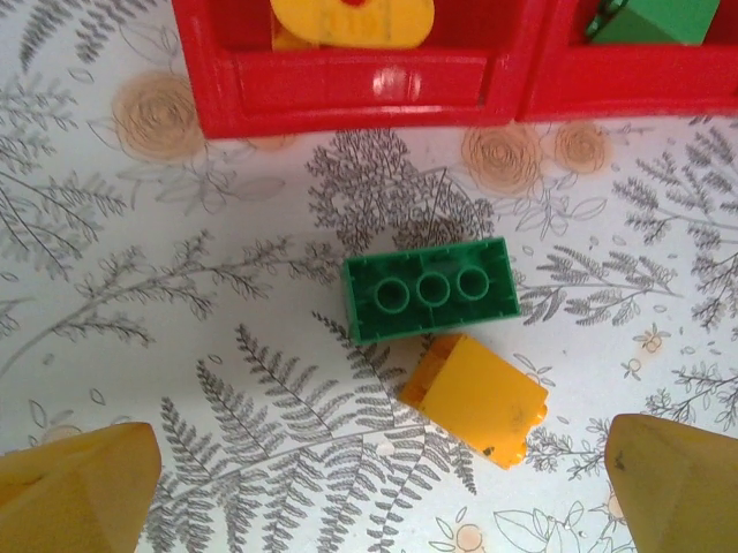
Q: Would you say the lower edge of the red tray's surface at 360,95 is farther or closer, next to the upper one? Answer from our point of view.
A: farther
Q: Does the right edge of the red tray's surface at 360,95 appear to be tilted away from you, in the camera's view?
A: yes
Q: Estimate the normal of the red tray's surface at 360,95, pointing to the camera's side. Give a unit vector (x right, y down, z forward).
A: x=0.23, y=0.57, z=-0.79
